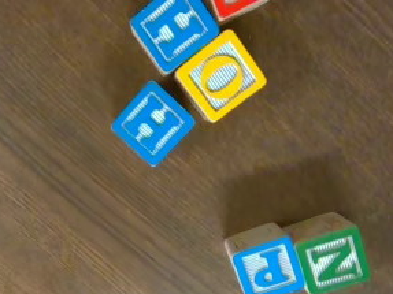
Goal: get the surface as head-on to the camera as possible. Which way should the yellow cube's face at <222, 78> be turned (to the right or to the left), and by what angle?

Turn it to the left by 9 degrees

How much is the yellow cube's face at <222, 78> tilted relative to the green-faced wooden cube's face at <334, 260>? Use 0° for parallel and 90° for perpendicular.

3 degrees

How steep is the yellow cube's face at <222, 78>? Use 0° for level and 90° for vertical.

2 degrees

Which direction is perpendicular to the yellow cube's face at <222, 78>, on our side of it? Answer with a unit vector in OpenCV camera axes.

[0.11, 0.07, -0.99]

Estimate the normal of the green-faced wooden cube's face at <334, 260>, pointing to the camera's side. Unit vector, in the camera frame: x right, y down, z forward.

[0.07, 0.08, -0.99]

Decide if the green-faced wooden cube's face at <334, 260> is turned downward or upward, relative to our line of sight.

Downward

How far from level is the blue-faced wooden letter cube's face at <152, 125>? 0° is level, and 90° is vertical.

1 degree

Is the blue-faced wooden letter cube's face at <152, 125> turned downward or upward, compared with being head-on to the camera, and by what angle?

Downward by 2 degrees

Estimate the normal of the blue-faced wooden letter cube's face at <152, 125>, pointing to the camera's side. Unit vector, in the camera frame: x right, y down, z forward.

[0.09, 0.09, -0.99]

